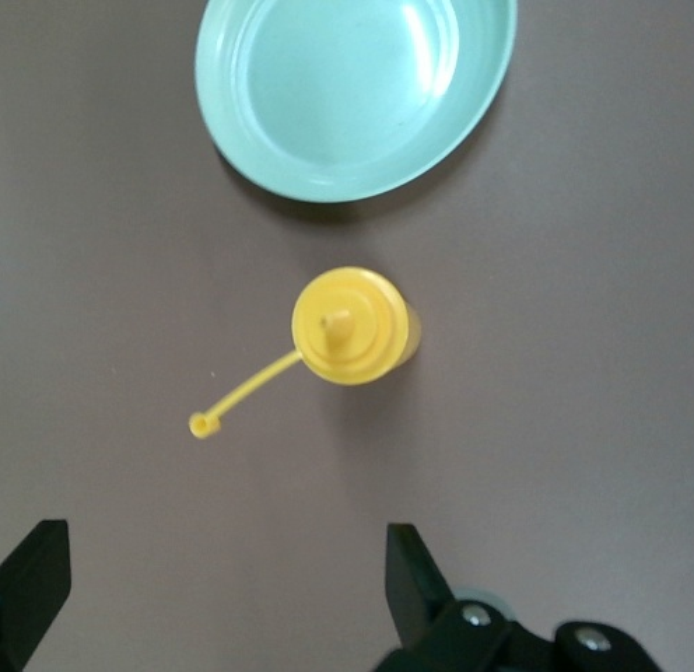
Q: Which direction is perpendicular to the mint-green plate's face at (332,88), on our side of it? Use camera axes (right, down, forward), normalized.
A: x=-0.17, y=-0.02, z=-0.98
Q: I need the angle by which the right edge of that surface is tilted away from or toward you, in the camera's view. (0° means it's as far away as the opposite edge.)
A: 13° toward
